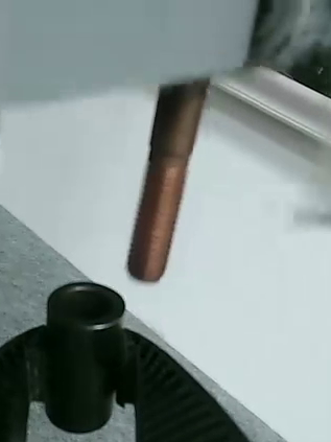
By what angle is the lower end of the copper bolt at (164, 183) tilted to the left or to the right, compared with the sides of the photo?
left by 12 deg

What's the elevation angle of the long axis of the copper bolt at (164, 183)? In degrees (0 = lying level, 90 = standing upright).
71 deg

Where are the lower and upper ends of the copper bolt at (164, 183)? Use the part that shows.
(144, 280) and (187, 78)

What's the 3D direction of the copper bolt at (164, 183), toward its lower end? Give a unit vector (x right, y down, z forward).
x=-0.20, y=0.96, z=0.20

